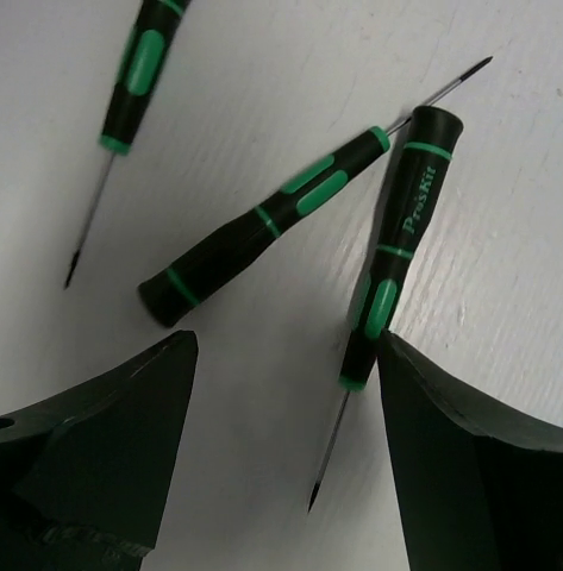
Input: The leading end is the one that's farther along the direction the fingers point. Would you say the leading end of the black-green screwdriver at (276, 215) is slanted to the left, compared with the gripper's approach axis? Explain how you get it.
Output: Ends: right (409, 116); left (148, 311)
Axis, left to right (right, down, forward): x=0.79, y=-0.61, z=0.06
Fingers: x=0.04, y=-0.77, z=0.64
Result: no
